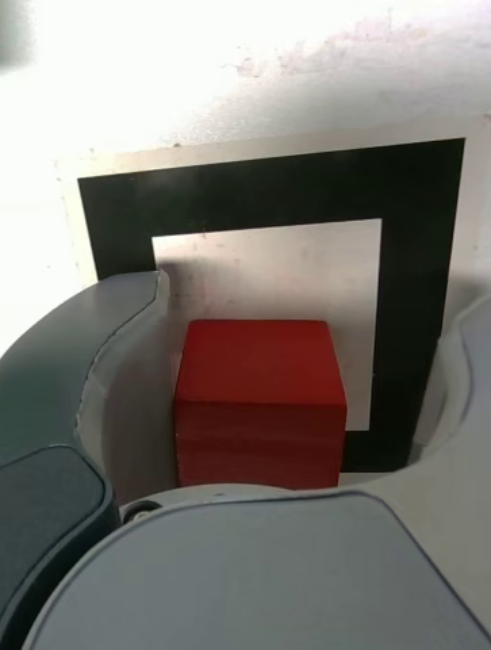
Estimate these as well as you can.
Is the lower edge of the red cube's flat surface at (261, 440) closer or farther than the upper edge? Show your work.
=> Normal (right, down, forward): [-0.03, 0.43, -0.90]
Result: farther
